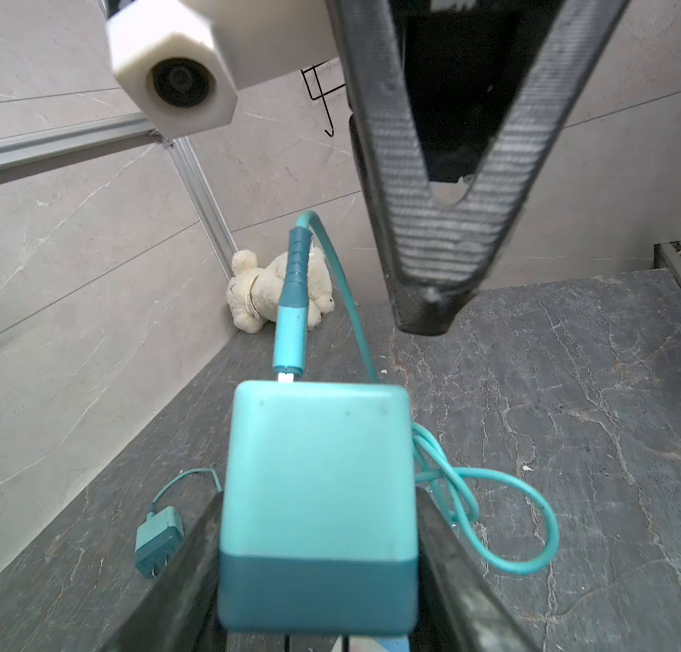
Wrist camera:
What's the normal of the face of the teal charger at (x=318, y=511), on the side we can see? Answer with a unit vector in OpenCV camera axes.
x=0.02, y=-0.21, z=-0.98
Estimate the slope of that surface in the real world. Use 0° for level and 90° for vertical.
53°
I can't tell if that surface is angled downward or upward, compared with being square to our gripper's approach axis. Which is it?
up
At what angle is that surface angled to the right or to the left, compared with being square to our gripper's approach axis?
left by 3°
